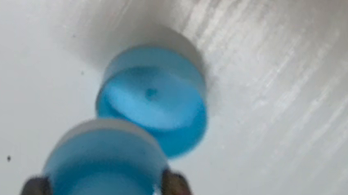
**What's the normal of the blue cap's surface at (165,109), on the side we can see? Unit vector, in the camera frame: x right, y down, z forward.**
[-0.02, 0.59, -0.80]

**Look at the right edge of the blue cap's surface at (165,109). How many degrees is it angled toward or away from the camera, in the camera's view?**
2 degrees toward.

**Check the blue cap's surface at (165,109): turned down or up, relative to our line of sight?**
Down.

